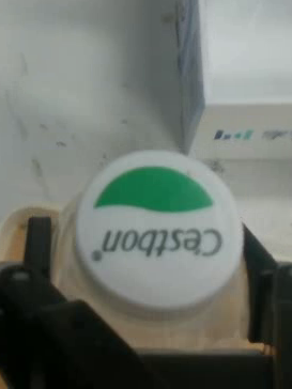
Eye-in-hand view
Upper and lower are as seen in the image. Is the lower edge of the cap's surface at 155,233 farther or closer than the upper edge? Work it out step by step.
Normal (right, down, forward): (0.02, -0.52, -0.85)
Result: Closer

